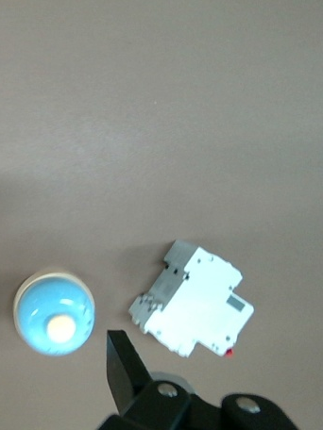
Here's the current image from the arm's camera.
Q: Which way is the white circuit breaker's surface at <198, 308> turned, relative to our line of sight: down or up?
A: Down.
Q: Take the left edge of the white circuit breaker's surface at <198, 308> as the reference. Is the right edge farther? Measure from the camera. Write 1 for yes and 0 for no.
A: 1
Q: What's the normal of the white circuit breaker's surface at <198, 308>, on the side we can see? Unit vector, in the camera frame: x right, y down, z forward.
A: [0.40, 0.10, -0.91]
